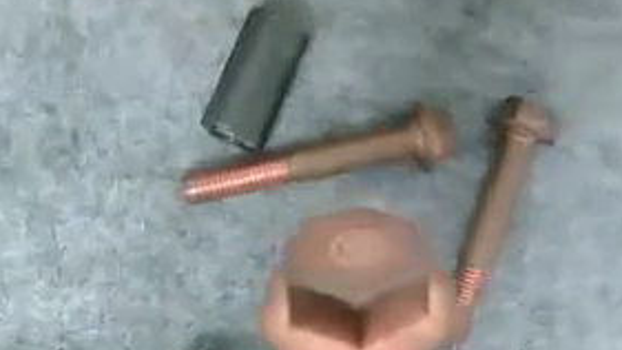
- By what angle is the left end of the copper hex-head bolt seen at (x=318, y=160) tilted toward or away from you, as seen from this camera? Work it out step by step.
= Ends: left (x=179, y=190); right (x=454, y=131)
Axis, right to left (right, down, forward): x=-0.97, y=0.21, z=-0.09
Result: toward by 6°
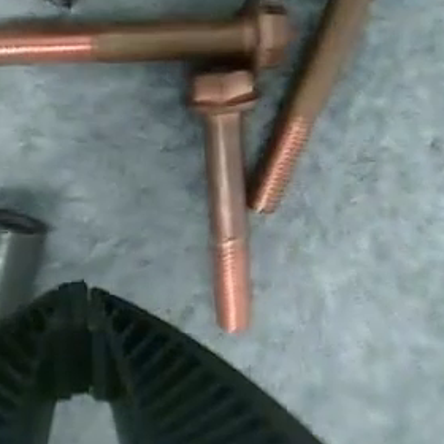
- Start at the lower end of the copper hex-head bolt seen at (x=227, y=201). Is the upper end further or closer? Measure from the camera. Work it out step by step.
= Ends: upper (x=220, y=72); lower (x=235, y=332)
Axis, lower to upper (right, down, forward): x=-0.05, y=-0.91, z=-0.42
Result: closer
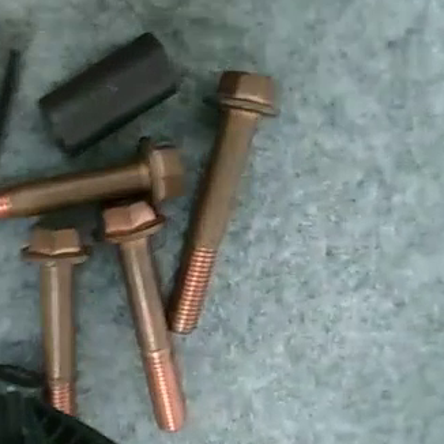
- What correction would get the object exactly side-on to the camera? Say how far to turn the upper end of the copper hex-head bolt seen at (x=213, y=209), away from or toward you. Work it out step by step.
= Ends: upper (x=253, y=74); lower (x=177, y=332)
Axis, lower to upper (right, down, forward): x=0.26, y=-0.96, z=-0.11
Result: turn it away from me by 6°
